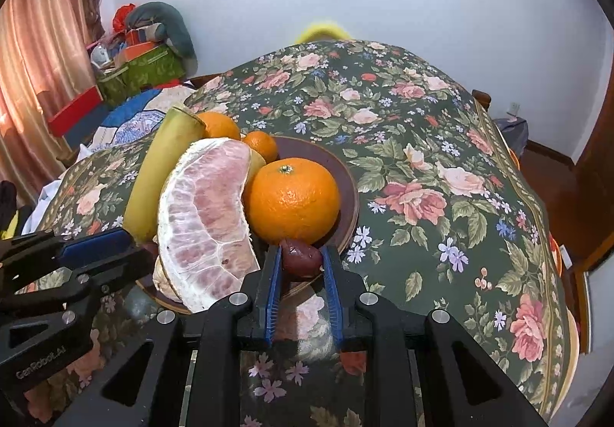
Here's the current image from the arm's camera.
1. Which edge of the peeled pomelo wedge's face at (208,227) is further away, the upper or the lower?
upper
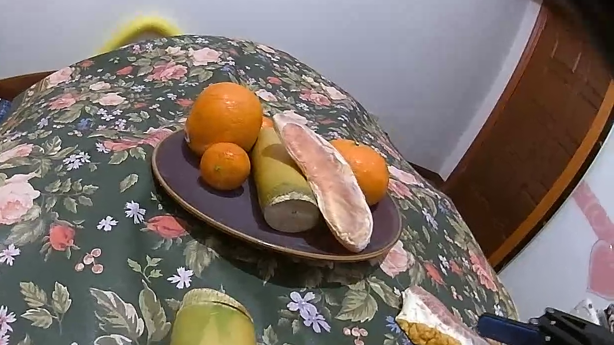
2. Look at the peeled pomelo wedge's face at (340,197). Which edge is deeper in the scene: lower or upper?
upper
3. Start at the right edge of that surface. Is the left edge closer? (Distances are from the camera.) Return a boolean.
true
